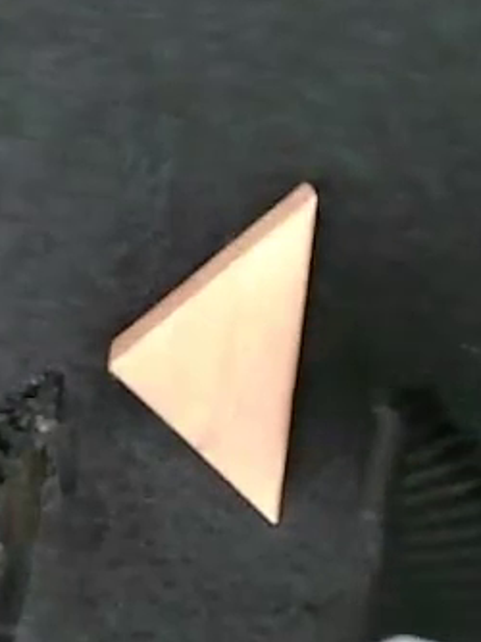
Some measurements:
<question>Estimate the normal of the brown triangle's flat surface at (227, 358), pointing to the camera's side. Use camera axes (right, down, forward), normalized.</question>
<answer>x=0.11, y=0.42, z=-0.90</answer>
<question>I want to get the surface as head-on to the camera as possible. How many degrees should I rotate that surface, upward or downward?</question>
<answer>turn it 28 degrees up</answer>
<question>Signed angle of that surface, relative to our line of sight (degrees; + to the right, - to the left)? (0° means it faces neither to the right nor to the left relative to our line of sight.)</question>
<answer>6</answer>
